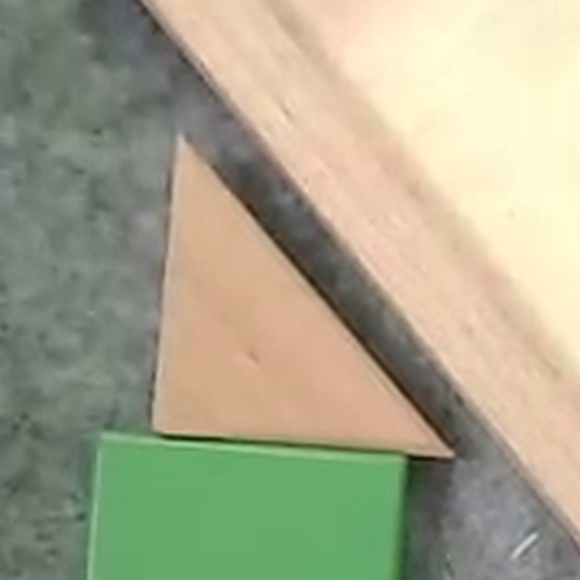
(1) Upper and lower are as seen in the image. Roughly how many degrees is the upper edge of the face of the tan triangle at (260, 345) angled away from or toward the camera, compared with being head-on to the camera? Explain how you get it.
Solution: Normal (right, down, forward): [-0.09, -0.15, -0.98]
Result: away from the camera by 7 deg
